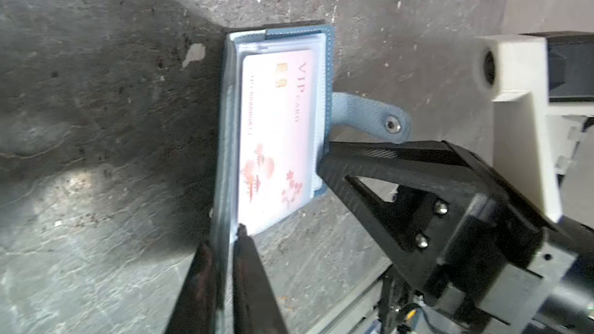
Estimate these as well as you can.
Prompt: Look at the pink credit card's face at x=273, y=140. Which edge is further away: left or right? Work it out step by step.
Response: Normal (right, down, forward): [0.79, 0.31, -0.53]
Result: Right

